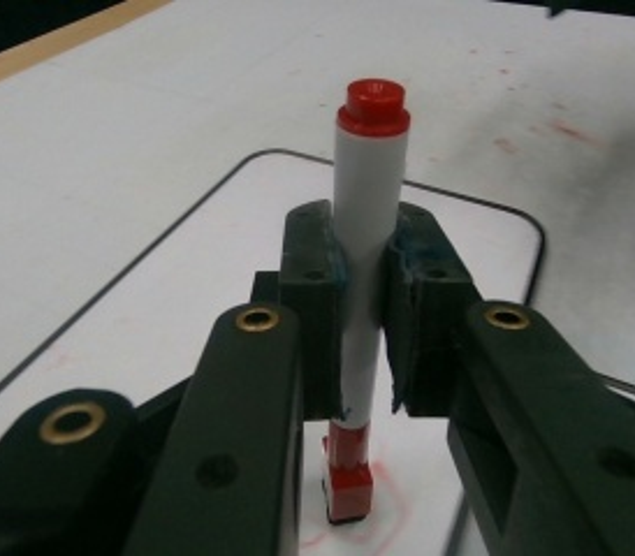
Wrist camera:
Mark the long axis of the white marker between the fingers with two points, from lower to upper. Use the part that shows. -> column 346, row 523 and column 373, row 79
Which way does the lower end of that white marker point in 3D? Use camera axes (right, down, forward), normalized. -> (-0.01, 0.89, 0.45)
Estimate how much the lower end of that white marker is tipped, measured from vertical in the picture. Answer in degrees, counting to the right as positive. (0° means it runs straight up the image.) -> -3
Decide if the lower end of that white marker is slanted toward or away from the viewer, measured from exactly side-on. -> away from the viewer
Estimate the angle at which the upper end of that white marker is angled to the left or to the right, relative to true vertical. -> 0°
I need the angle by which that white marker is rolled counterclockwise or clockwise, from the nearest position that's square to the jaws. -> clockwise by 1°
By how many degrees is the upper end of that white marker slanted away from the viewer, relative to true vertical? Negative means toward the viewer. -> 18
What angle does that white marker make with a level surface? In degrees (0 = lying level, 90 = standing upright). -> 72°
